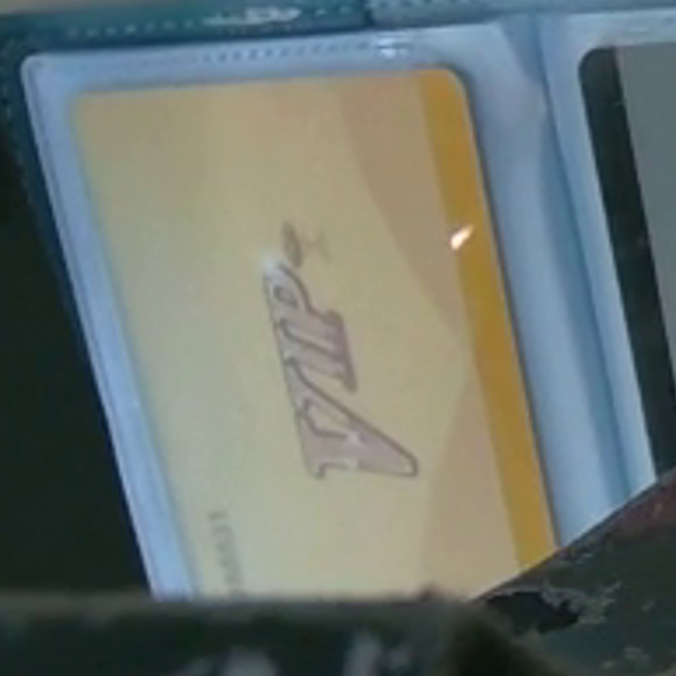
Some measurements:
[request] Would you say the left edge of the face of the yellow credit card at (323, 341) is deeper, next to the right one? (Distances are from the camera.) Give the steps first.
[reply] Normal (right, down, forward): [-0.55, 0.37, -0.75]
Result: yes
